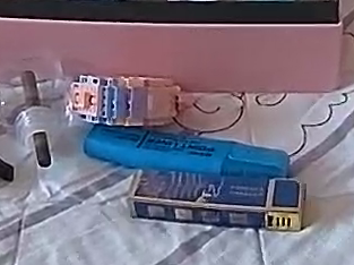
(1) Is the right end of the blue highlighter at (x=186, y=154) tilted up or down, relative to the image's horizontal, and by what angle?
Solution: 7 degrees down
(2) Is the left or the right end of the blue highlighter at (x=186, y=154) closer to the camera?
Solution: the right end
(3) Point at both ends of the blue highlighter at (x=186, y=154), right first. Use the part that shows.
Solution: (x=291, y=164) and (x=83, y=140)
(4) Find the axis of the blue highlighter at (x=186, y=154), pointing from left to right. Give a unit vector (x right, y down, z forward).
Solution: [0.95, 0.11, -0.29]
